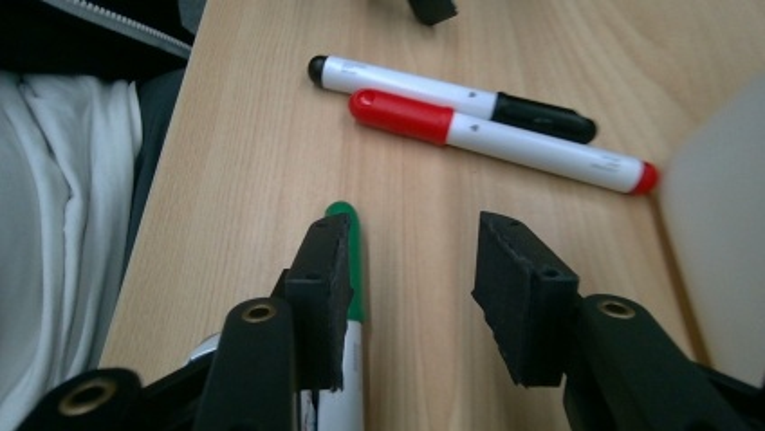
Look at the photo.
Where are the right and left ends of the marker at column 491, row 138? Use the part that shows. column 656, row 182 and column 349, row 101
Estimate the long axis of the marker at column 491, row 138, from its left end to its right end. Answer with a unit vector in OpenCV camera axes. (0.96, 0.28, -0.09)
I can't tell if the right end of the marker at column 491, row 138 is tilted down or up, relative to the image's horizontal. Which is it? Down.
